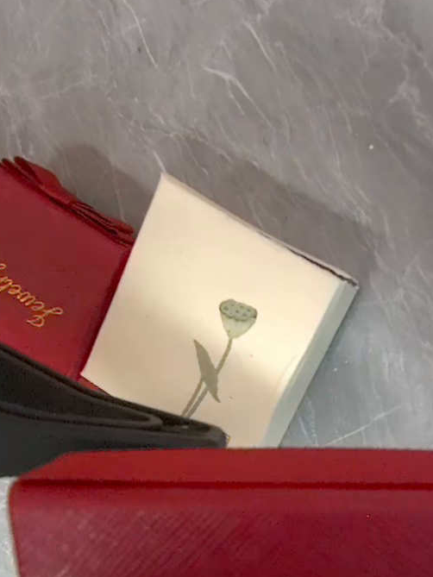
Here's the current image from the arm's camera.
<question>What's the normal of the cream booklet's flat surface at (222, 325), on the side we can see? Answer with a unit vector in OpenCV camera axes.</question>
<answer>[-0.40, -0.14, -0.90]</answer>
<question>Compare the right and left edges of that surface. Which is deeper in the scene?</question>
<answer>The left edge</answer>
